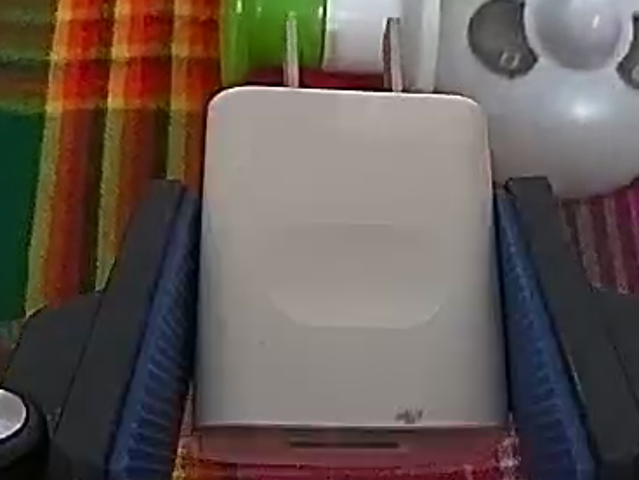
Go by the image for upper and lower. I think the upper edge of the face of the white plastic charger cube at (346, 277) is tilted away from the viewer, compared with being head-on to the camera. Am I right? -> yes
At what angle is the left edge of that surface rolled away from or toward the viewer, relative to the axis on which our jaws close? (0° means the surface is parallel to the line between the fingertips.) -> toward the viewer by 2 degrees
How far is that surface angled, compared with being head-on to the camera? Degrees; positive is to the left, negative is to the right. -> -3
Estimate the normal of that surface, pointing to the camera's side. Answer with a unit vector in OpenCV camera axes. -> (0.03, -0.33, -0.94)
